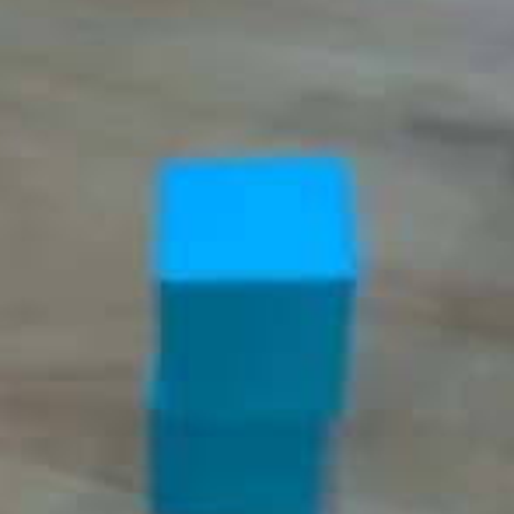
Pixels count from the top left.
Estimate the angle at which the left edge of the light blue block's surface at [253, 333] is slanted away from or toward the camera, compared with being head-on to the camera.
0 deg

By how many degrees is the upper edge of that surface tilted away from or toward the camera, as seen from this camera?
toward the camera by 44 deg

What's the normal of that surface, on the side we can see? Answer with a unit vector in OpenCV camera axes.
x=0.00, y=0.66, z=-0.75

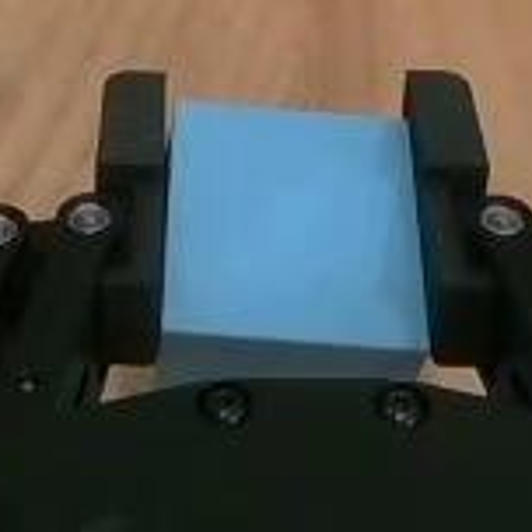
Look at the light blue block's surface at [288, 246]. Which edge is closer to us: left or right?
the left edge

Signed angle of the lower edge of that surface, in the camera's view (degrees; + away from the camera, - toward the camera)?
-26

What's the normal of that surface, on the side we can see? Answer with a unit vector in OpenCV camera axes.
x=0.12, y=-0.42, z=-0.90

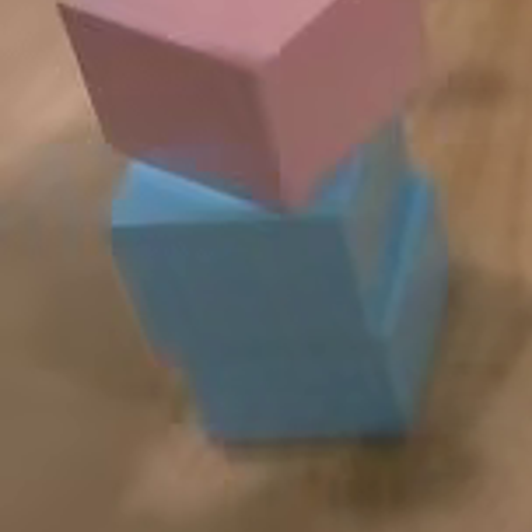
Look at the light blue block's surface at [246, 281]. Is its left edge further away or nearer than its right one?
further away

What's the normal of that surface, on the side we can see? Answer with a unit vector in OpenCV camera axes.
x=-0.19, y=0.81, z=-0.55

